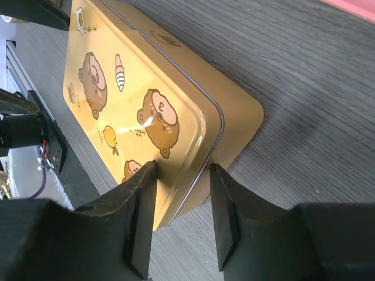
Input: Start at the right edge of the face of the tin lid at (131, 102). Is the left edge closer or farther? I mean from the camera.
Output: farther
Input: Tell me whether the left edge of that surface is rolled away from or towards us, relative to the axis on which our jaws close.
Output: away
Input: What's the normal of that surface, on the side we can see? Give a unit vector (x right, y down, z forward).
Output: [-0.72, 0.15, -0.68]
